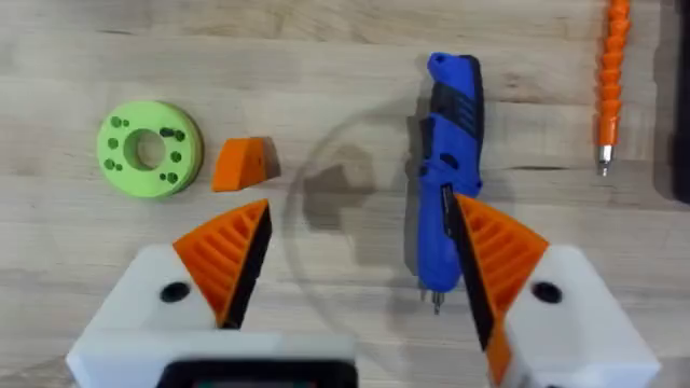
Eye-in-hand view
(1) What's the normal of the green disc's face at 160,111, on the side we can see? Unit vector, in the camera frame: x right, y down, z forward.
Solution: (-0.02, 0.12, -0.99)
